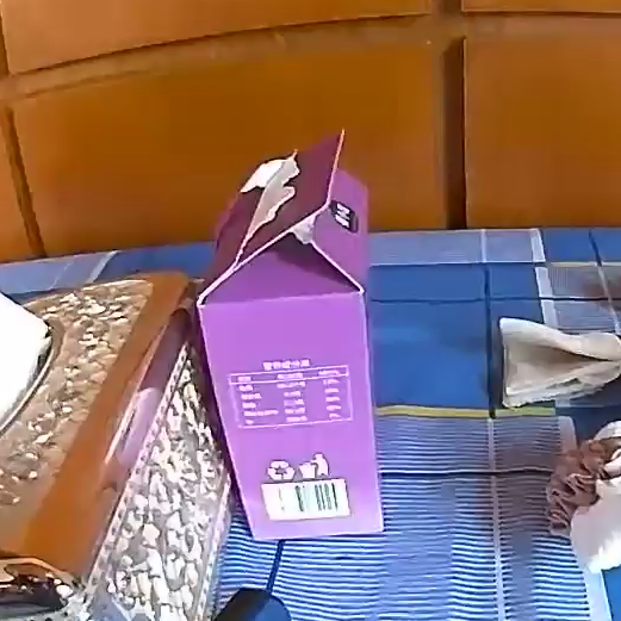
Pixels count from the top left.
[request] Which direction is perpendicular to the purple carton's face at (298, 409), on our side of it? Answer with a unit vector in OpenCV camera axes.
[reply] x=-0.05, y=0.49, z=-0.87
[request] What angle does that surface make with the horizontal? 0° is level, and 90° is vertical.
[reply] 90 degrees
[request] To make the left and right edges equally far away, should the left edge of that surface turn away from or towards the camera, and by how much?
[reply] Turn it towards the camera by 3 degrees
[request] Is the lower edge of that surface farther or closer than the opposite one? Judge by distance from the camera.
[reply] Farther
